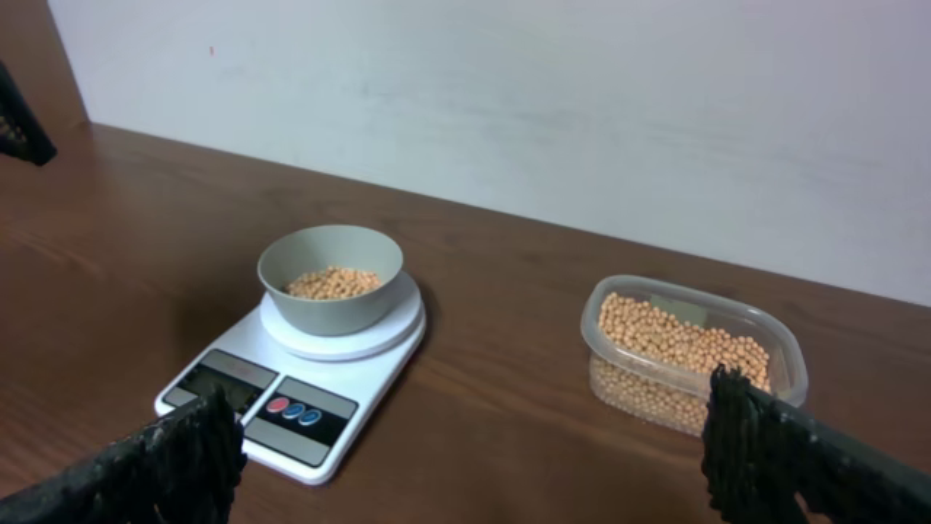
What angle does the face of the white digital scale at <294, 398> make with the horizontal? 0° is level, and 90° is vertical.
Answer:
6 deg
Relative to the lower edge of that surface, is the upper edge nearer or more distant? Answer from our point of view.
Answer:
more distant
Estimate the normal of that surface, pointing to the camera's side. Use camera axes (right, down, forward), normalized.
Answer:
x=0.02, y=-0.79, z=-0.62
